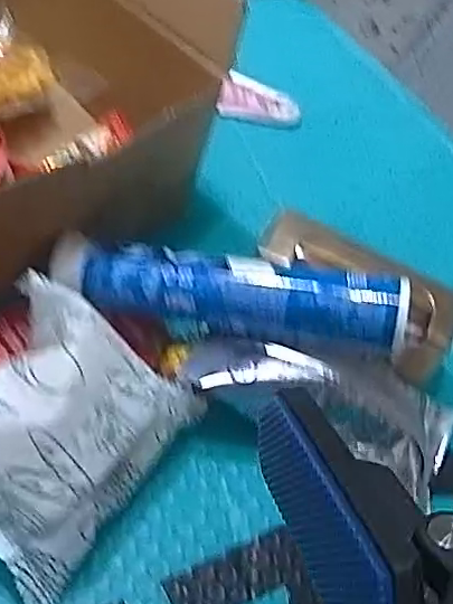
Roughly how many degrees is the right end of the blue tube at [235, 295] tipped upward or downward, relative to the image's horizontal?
down by 10°

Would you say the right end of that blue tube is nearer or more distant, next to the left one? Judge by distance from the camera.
nearer

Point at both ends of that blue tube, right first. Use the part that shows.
[416, 324] and [52, 263]

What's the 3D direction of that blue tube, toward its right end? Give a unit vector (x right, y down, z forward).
[0.97, 0.17, -0.17]

